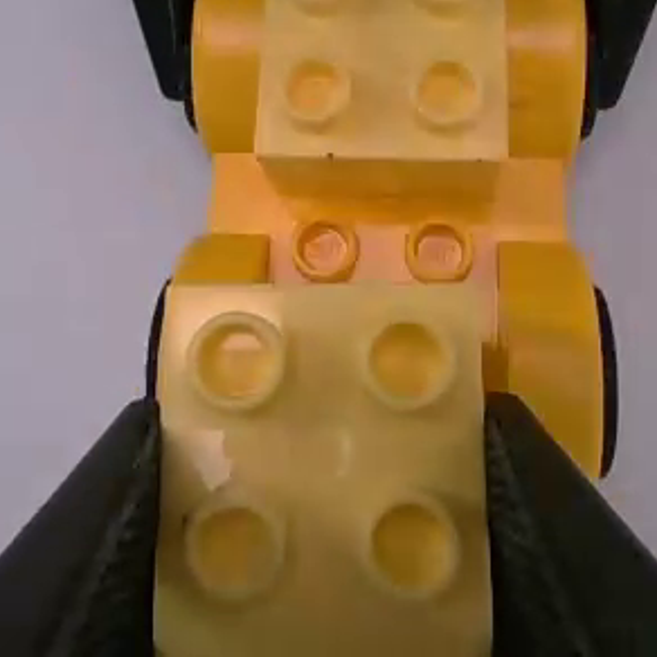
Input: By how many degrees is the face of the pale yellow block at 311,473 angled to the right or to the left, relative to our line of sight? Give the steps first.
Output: Normal (right, down, forward): x=-0.01, y=-0.13, z=-0.99
Result: left by 2 degrees
